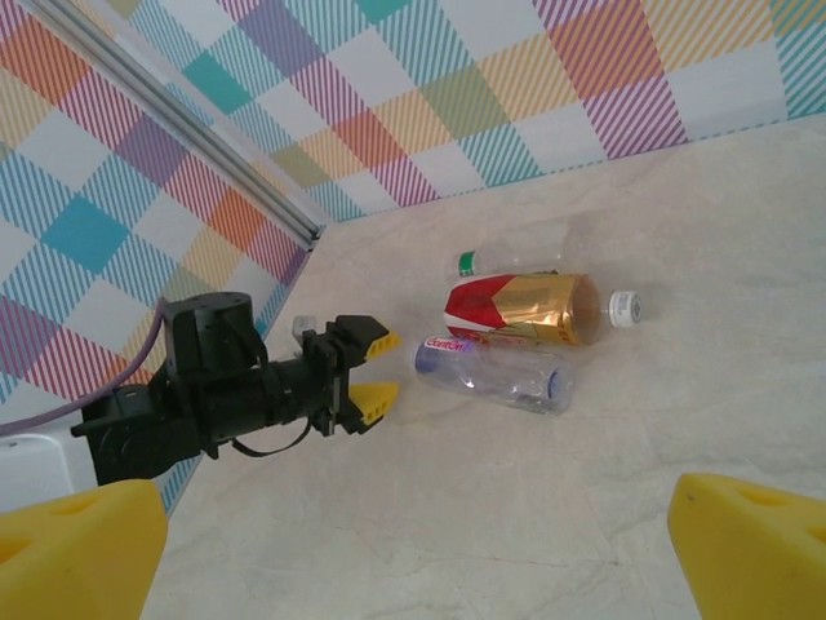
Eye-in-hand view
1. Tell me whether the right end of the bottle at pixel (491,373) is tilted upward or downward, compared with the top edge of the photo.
Down
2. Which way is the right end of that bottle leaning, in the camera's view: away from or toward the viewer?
Toward
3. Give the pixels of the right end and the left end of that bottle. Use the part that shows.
(572,392) and (415,354)
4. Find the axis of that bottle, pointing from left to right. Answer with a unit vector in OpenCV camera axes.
x=0.76, y=0.12, z=-0.64
